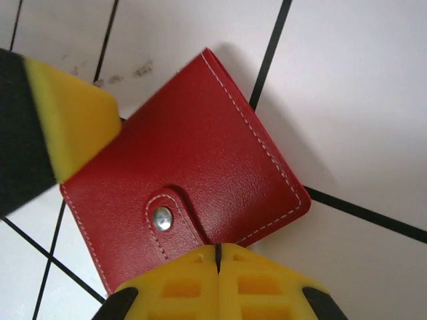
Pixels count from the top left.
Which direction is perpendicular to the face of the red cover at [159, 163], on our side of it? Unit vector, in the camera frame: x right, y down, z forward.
x=-0.43, y=-0.02, z=-0.90
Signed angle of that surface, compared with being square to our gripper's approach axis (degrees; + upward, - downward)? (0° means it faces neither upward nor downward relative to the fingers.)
28
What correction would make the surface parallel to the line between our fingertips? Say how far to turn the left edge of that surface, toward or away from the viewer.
Turn it 25 deg toward the viewer.
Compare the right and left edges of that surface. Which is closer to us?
Right.
